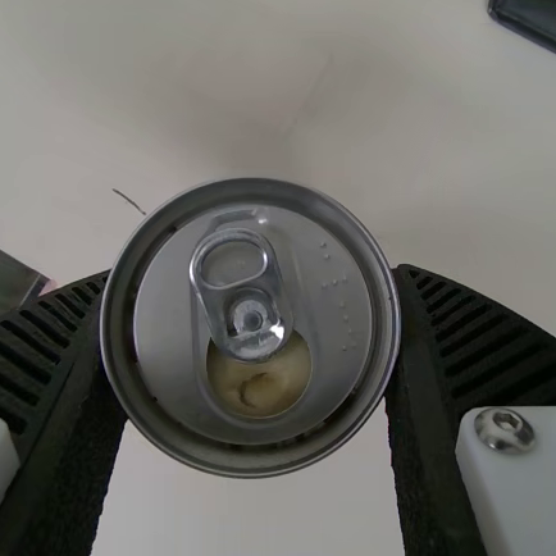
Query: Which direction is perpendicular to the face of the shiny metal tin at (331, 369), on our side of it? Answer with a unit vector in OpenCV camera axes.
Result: x=0.02, y=-0.12, z=-0.99
